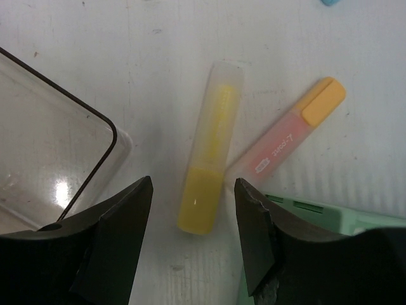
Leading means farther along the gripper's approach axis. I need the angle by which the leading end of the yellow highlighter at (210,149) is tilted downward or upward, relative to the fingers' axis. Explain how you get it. Ends: upper (227,64); lower (193,233)
Axis, lower to upper (right, down, forward): [0.20, -0.96, 0.21]
Fingers: [0.01, -0.77, 0.64]
Result: 28° up.
